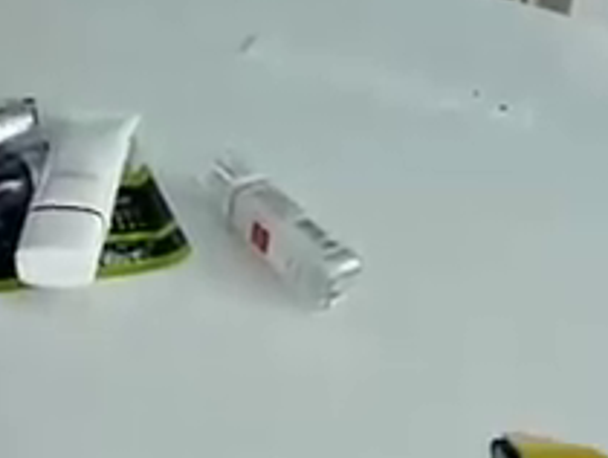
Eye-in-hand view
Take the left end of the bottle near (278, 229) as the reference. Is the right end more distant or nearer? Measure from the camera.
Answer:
nearer
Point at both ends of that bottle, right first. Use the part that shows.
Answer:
(343, 293) and (213, 166)
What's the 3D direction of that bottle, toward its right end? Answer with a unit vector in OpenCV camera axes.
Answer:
x=0.61, y=0.57, z=-0.55
